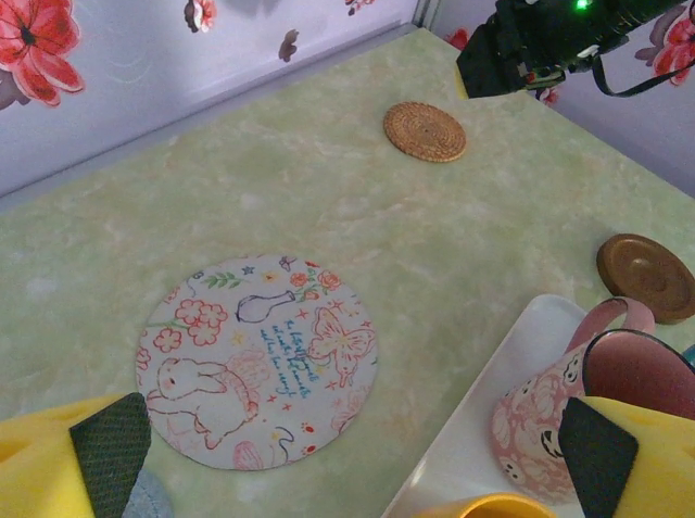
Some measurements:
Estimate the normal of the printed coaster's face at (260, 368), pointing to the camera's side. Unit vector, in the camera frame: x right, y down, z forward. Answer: [0.20, -0.56, -0.81]
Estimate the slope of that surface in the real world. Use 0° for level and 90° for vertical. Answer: 0°
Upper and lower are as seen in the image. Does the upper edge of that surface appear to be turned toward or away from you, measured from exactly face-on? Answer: Away
